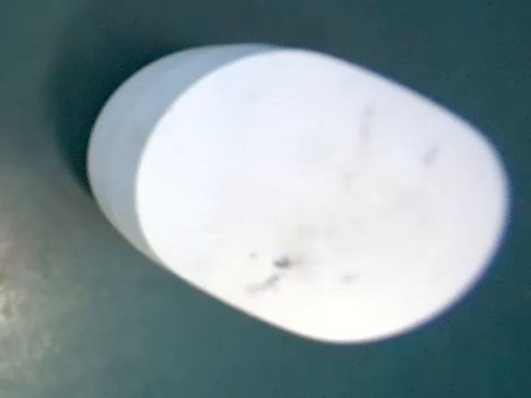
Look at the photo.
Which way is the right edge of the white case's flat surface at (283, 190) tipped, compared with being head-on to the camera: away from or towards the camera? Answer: Away
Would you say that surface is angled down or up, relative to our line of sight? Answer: Down
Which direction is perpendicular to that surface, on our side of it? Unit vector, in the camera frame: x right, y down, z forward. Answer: (0.58, 0.21, -0.79)
